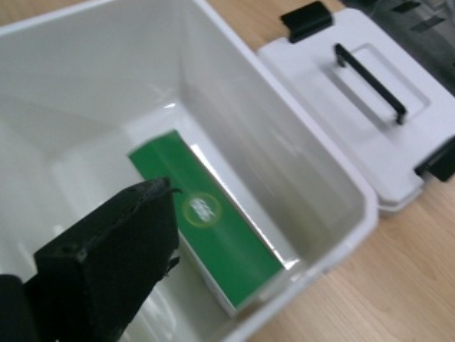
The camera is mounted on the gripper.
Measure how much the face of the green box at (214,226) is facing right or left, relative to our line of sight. 7 degrees left
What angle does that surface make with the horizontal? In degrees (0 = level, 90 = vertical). 2 degrees
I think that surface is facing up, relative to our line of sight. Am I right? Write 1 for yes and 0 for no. 1
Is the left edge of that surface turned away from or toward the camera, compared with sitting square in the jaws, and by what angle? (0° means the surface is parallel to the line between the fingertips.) 8 degrees toward
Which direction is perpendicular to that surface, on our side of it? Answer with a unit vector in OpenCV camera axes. x=-0.07, y=-0.41, z=-0.91
